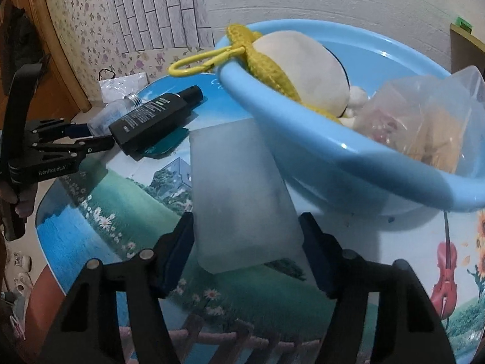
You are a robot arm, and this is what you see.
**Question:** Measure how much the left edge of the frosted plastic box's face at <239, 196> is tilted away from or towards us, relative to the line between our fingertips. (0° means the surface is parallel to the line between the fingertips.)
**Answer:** 5 deg away

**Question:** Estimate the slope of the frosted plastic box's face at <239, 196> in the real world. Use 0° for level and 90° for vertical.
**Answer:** 1 deg

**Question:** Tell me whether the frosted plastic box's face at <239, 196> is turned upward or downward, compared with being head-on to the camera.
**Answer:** Up

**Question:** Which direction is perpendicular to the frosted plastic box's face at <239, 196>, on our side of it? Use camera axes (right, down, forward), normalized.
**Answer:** (-0.10, -0.57, -0.82)

